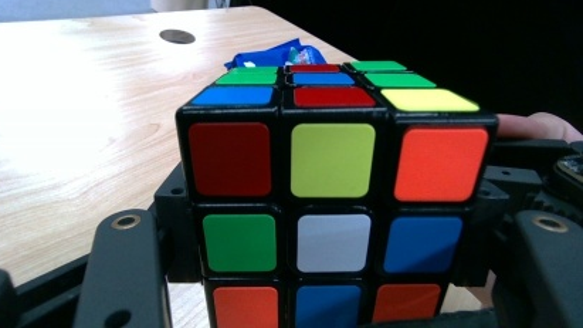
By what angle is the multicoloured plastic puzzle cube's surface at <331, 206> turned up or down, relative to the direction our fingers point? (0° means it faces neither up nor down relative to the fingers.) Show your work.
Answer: Normal (right, down, forward): x=-0.02, y=0.41, z=-0.91
Fingers: x=-0.03, y=-0.32, z=0.95
Result: 5° down
